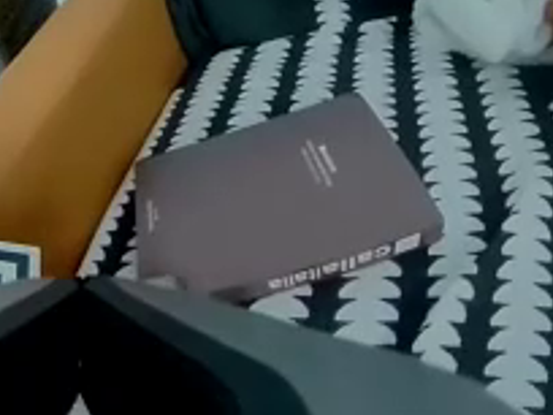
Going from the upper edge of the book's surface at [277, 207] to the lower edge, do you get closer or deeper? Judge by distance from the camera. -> Closer
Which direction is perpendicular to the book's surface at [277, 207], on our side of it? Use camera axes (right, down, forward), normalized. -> [-0.10, -0.53, -0.84]
